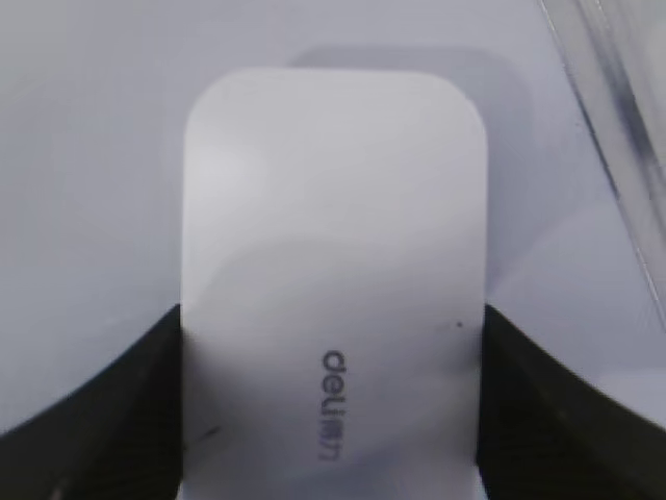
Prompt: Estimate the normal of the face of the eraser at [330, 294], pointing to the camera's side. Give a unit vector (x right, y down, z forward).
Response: (0.03, 0.05, -1.00)

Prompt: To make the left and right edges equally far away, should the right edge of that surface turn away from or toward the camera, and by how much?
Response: turn it toward the camera by 1°

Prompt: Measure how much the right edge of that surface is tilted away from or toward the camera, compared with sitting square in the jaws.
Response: 0°

